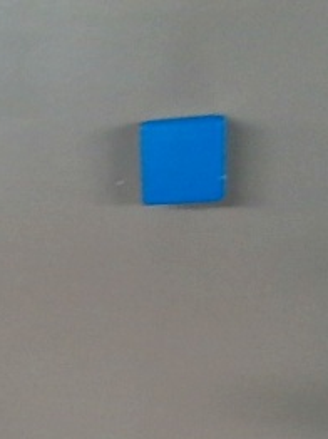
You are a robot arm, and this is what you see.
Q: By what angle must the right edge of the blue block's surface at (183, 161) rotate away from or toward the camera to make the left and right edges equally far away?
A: Turn it 4° away from the camera
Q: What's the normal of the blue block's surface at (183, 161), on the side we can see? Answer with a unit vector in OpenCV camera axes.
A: (-0.09, 0.17, -0.98)
